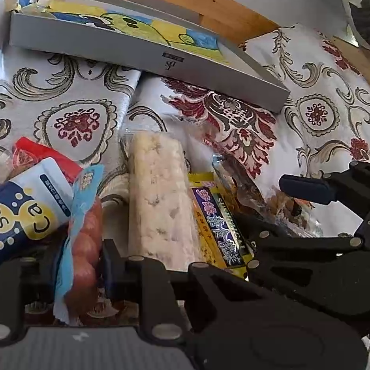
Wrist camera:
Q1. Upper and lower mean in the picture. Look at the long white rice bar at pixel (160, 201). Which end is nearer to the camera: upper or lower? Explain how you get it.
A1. Ends: lower (169, 273); upper (148, 129)
Axis, upper to lower (right, down, forward): (0.18, 0.81, -0.55)
Result: lower

